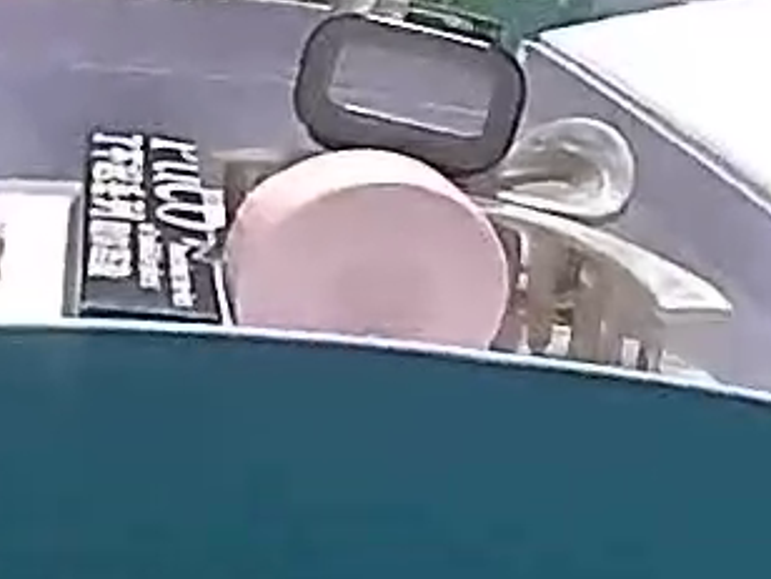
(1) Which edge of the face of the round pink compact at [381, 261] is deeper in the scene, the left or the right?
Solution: The right edge
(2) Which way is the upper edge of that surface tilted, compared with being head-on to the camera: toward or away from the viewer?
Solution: Toward
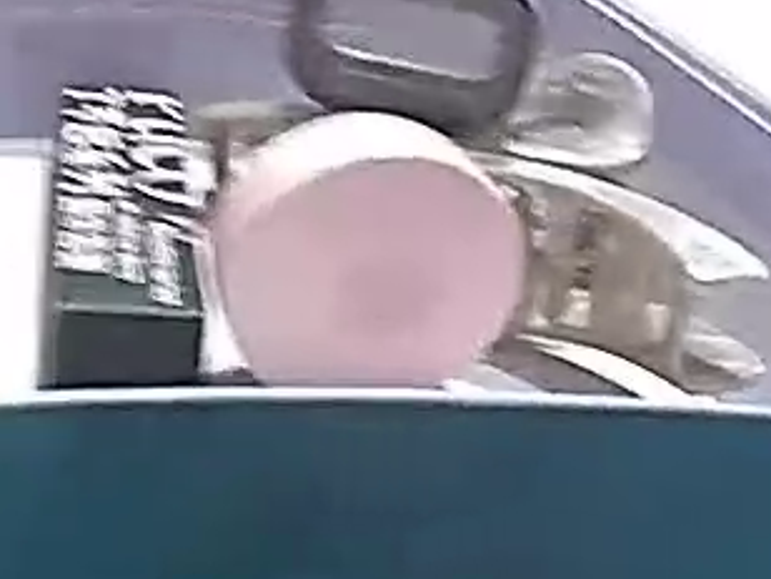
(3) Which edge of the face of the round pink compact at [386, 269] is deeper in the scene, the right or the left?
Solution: The right edge
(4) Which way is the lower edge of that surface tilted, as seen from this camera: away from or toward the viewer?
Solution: Away
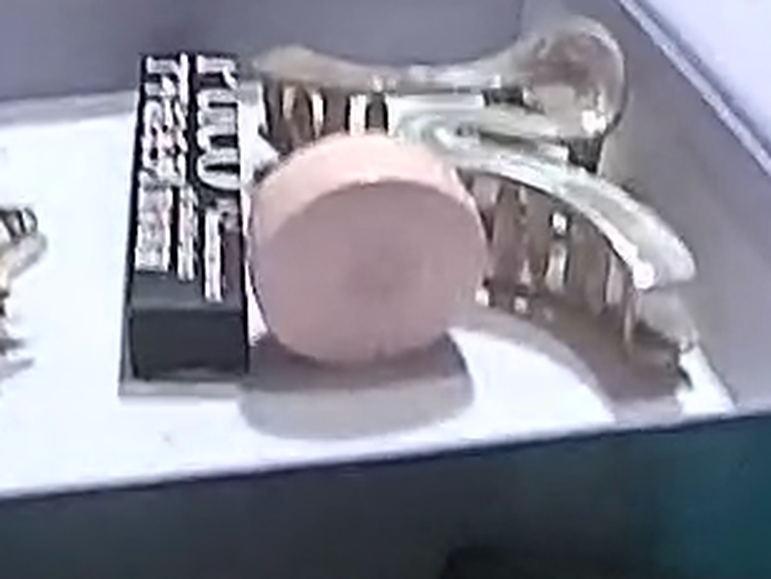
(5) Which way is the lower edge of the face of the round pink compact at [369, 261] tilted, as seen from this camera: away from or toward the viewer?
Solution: Away
